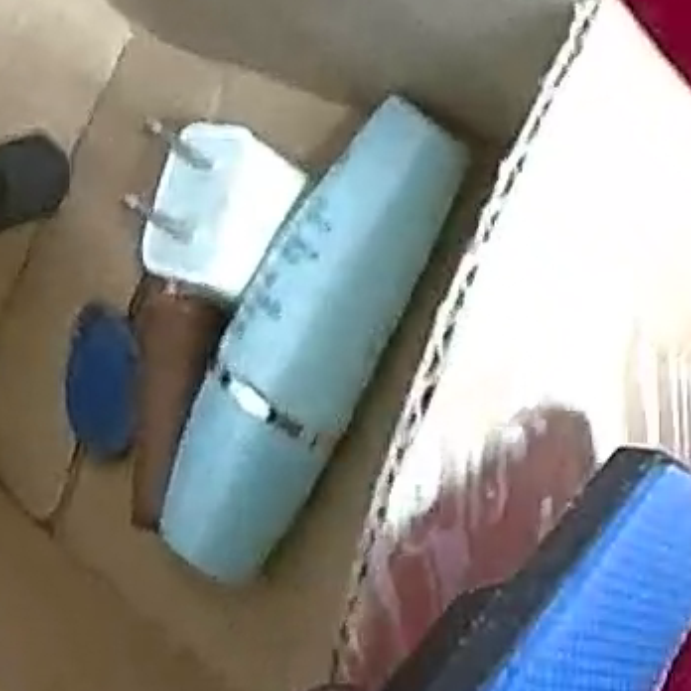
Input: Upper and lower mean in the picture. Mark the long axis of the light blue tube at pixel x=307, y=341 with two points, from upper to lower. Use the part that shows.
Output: x=429, y=117 and x=205, y=573
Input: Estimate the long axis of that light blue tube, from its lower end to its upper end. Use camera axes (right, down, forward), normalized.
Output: (0.49, -0.86, -0.12)
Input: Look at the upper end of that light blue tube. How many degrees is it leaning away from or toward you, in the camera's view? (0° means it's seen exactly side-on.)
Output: 8 degrees toward me
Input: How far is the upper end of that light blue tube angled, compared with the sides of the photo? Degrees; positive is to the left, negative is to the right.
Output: -26
